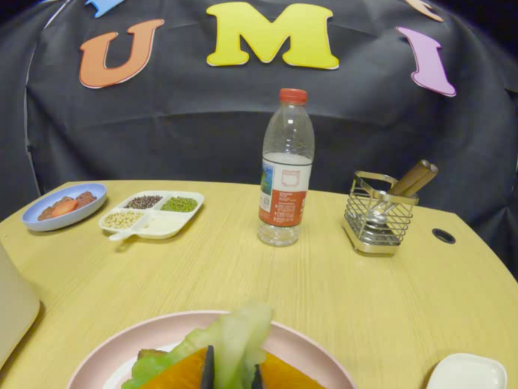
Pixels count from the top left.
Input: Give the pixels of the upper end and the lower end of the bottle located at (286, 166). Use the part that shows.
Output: (291, 88) and (277, 246)
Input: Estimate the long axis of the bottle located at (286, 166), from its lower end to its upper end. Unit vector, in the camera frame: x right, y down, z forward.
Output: [0.06, -0.96, -0.28]
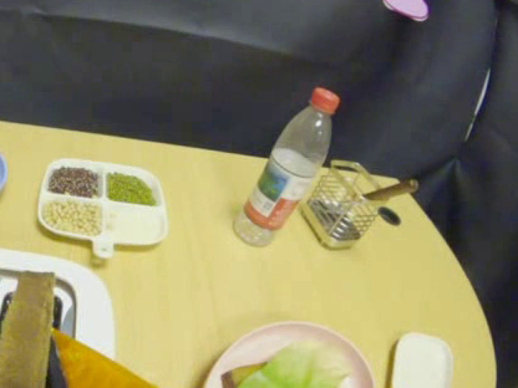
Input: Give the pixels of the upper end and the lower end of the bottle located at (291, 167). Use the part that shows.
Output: (327, 89) and (246, 242)
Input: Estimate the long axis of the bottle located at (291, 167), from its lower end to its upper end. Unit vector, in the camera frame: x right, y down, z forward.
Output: [0.42, -0.81, -0.41]
